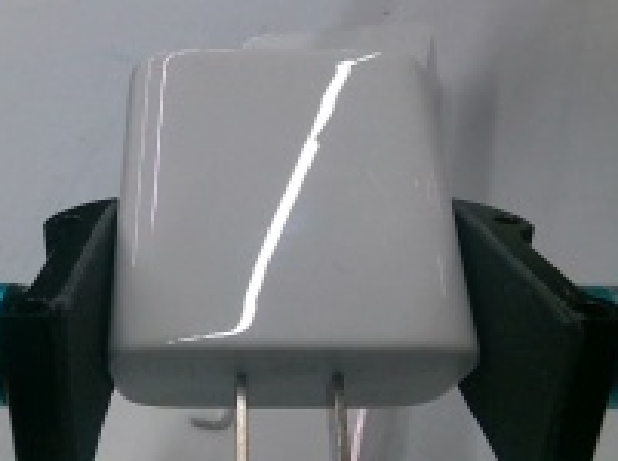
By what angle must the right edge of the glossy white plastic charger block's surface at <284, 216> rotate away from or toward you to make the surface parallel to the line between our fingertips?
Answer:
turn it away from me by 2°
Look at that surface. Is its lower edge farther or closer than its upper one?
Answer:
closer
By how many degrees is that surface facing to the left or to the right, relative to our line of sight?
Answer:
to the right by 4°
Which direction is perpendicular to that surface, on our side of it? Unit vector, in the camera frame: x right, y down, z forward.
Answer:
[0.09, -0.48, -0.87]
